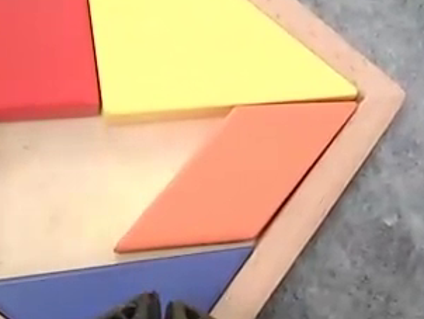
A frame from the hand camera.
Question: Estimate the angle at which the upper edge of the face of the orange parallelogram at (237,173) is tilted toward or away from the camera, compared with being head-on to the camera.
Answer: away by 13°

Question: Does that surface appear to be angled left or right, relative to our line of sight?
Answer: right

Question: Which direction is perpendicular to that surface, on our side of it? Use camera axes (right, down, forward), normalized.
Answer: (0.20, -0.24, -0.95)

